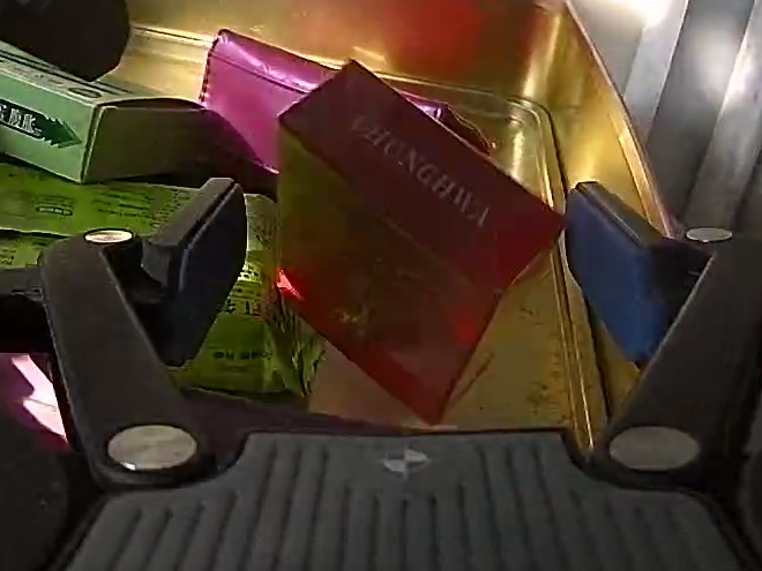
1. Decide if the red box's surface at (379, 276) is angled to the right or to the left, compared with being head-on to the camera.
Left.
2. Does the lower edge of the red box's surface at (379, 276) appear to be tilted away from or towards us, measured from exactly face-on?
Away.
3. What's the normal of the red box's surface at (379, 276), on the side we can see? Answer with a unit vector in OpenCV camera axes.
x=-0.60, y=0.53, z=-0.60
